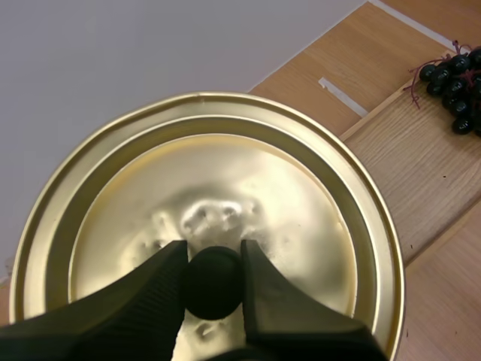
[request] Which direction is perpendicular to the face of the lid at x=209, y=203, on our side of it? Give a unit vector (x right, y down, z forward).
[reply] (0.00, -0.17, -0.99)
